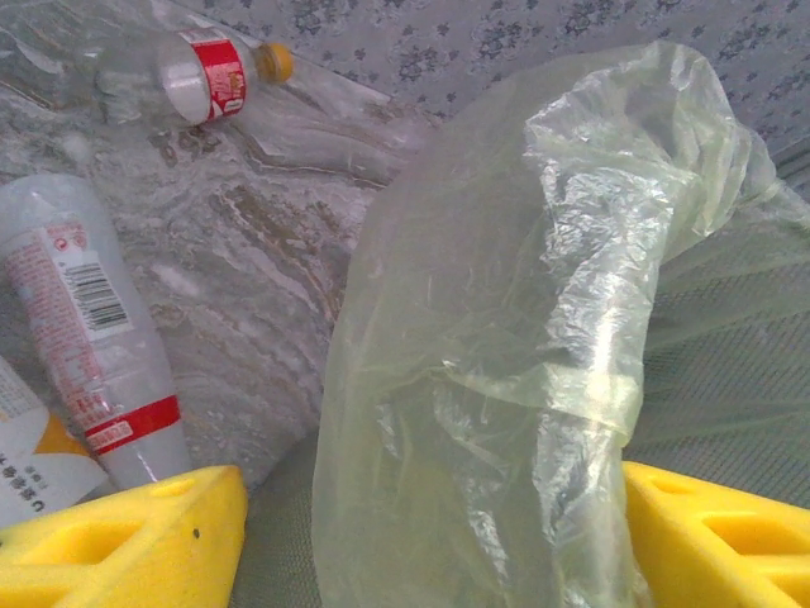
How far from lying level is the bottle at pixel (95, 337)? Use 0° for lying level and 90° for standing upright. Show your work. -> Ends: lower (156, 486); upper (30, 176)
Axis, upper to lower (right, down, forward): (0.37, 0.93, 0.01)
Up: (0.53, -0.37, -0.76)
Result: 9°.
